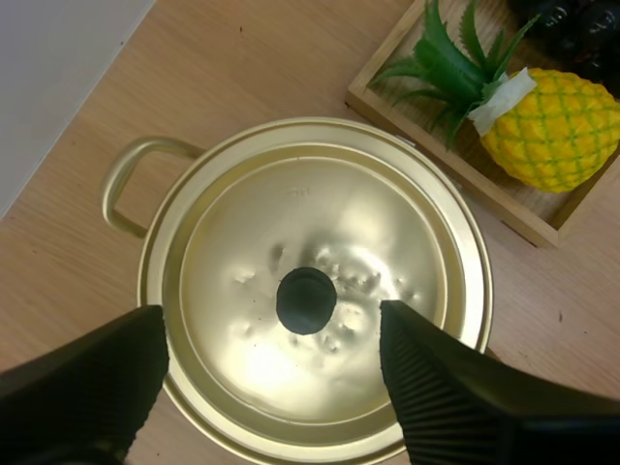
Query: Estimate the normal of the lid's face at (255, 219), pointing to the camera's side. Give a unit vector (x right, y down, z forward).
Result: x=-0.07, y=0.01, z=-1.00
